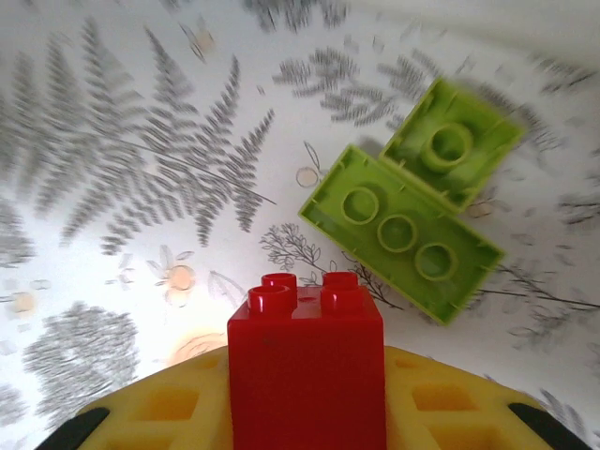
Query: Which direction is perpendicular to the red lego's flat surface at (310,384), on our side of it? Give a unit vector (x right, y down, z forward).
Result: x=-0.06, y=0.06, z=-1.00
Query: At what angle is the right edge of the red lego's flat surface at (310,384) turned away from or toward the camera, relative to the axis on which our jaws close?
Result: toward the camera by 3 deg
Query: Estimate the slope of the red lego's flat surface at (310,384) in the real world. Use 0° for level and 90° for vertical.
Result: 8 deg
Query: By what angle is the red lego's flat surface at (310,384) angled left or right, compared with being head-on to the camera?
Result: left by 2 deg
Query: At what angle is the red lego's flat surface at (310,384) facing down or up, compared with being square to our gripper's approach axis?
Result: up by 22 deg
